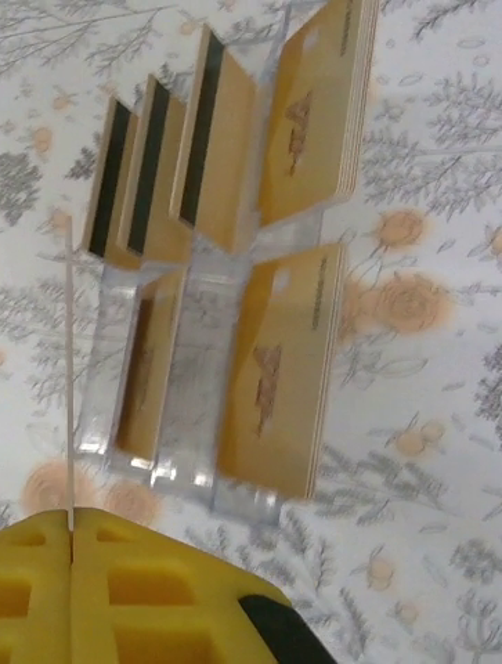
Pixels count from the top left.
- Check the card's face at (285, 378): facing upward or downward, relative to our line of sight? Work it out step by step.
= Normal (right, down, forward): (-0.79, -0.23, -0.57)
Result: up
